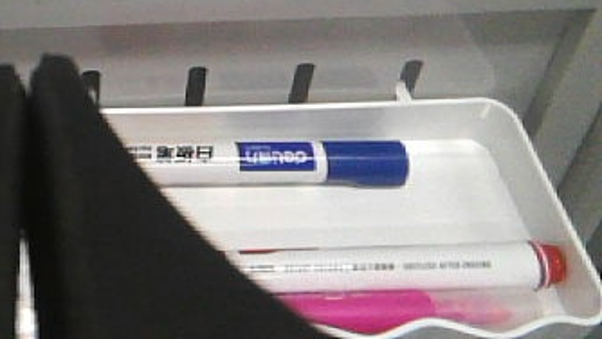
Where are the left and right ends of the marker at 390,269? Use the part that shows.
231,273 and 566,264
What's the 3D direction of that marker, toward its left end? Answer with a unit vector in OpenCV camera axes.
(-0.96, 0.07, -0.27)
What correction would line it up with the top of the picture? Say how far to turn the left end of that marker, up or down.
Turn it up by 2°.
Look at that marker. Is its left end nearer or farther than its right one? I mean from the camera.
Nearer.
